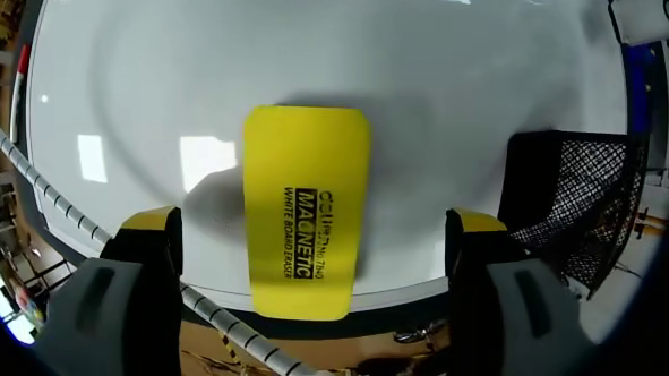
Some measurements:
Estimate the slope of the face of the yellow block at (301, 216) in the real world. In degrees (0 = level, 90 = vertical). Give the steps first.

Normal (right, down, forward): x=0.07, y=0.30, z=-0.95
Up: x=0.08, y=0.30, z=-0.95
Result: 1 degree.

